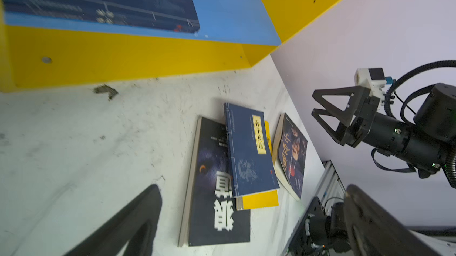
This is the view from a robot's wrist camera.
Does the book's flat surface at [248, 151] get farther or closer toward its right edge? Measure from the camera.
Farther

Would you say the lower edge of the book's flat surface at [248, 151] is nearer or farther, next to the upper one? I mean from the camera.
Nearer

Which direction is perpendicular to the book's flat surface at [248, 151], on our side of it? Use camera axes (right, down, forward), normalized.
(0.62, -0.31, -0.72)

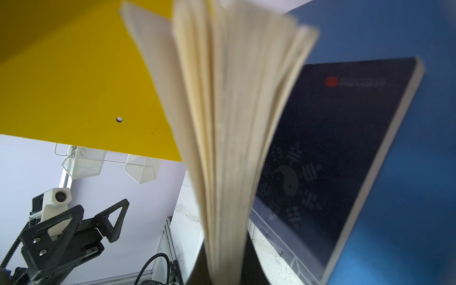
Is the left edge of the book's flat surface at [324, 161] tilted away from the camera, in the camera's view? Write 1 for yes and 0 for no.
1

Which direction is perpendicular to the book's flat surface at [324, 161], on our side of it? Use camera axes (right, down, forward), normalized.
(-0.83, -0.15, -0.54)

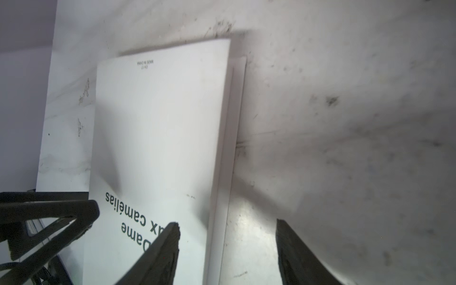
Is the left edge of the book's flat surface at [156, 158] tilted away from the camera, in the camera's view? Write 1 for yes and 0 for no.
1

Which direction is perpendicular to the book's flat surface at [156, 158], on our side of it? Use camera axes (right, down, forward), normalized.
(-0.47, 0.02, -0.88)

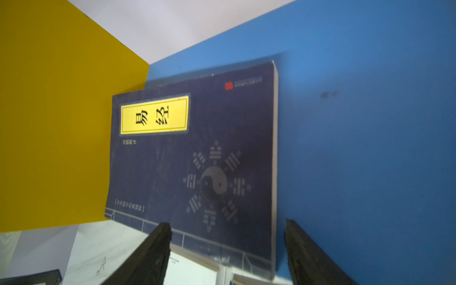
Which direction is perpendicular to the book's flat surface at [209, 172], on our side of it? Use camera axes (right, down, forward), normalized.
(-0.46, -0.19, -0.87)

